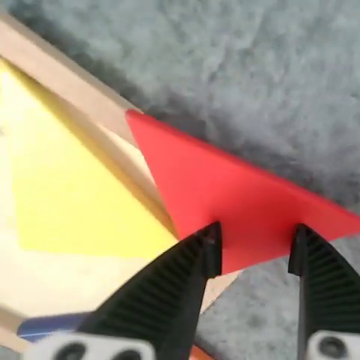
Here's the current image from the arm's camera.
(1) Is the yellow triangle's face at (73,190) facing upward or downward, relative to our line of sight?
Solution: Downward
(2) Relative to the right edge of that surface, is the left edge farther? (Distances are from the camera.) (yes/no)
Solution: Yes
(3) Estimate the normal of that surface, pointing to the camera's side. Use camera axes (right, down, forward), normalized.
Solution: (-0.17, 0.40, -0.90)
